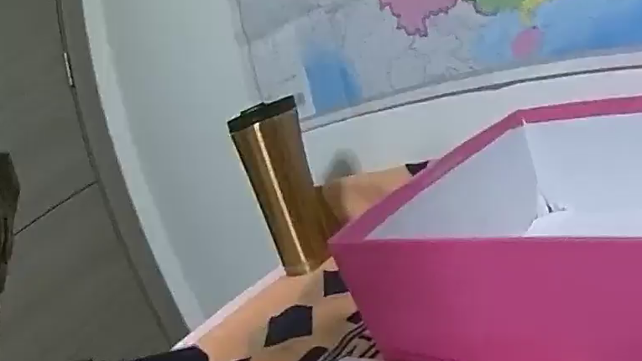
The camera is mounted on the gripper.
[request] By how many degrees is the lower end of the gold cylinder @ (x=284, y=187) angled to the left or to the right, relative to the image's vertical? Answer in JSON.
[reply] {"direction": "right", "degrees": 17}
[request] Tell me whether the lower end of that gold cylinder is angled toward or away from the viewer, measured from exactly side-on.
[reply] away
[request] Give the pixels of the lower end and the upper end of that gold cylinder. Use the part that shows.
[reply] (x=312, y=270) and (x=261, y=104)
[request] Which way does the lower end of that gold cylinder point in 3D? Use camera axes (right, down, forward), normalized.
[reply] x=0.31, y=0.93, z=0.20
